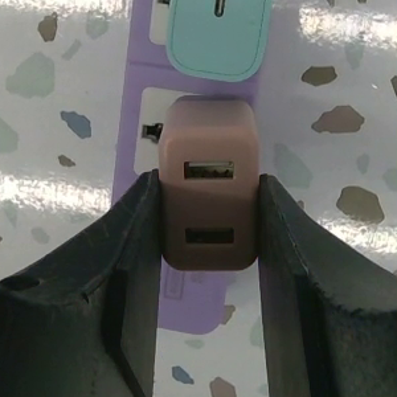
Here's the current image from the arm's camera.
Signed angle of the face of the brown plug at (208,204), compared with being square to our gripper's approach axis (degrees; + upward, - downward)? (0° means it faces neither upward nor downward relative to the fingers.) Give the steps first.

Normal (right, down, forward): x=-0.07, y=0.37, z=-0.93
Fingers: x=0.02, y=-0.85, z=0.53
Result: 37

